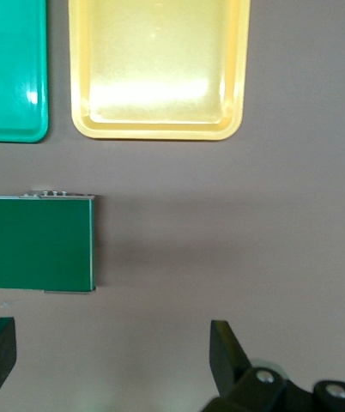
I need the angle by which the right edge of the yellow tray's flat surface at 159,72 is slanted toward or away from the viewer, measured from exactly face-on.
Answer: 2 degrees away.
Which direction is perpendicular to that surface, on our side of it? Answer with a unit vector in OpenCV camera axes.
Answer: [0.08, 0.21, -0.97]
